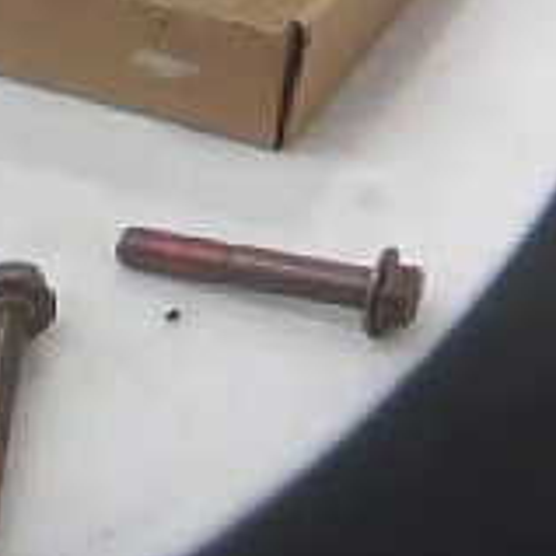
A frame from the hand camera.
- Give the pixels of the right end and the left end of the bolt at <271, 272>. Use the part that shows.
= <420, 297> and <117, 247>
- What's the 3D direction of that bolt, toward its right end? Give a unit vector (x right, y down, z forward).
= (0.93, 0.19, -0.32)
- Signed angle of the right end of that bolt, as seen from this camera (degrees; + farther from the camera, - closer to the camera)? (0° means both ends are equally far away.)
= -19
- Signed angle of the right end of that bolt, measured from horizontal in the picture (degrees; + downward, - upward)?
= 9
